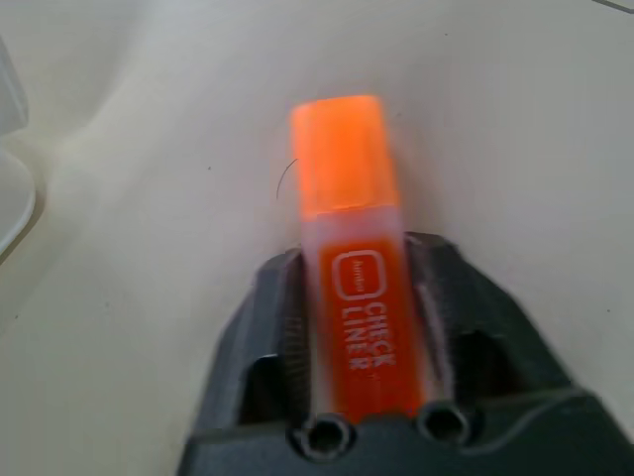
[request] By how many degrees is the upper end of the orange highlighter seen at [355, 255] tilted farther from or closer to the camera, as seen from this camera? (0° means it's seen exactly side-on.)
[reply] Farther by 12 degrees
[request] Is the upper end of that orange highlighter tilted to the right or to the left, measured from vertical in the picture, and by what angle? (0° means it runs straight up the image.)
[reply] Left by 7 degrees
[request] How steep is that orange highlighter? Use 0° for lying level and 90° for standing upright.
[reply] 3 degrees
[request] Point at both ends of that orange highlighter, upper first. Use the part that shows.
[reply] [336, 97] and [375, 421]
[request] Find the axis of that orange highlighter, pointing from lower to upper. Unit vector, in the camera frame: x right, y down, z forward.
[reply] (-0.10, -0.97, 0.23)
